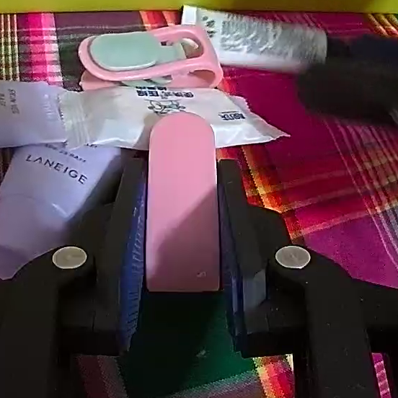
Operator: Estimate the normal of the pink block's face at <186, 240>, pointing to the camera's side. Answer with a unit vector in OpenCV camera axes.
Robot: (0.13, -0.14, -0.98)
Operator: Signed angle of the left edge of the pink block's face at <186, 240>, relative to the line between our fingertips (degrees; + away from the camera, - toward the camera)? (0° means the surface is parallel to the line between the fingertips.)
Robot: -5
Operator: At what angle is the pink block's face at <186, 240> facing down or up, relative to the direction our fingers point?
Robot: 42 degrees up.
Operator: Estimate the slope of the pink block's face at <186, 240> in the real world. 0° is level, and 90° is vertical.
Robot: 19 degrees.
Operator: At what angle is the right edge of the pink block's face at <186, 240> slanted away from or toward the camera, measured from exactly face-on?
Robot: 6 degrees away.
